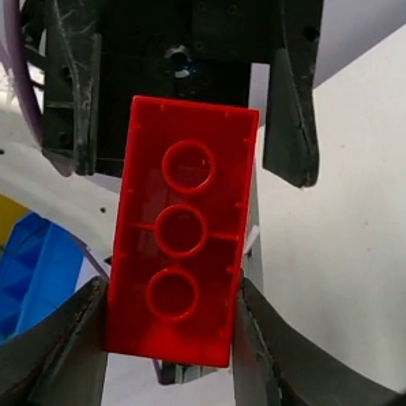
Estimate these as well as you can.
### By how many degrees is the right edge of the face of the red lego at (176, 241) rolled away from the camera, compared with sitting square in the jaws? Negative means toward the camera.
0

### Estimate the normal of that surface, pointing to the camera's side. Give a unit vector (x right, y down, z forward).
(0.02, -0.06, -1.00)

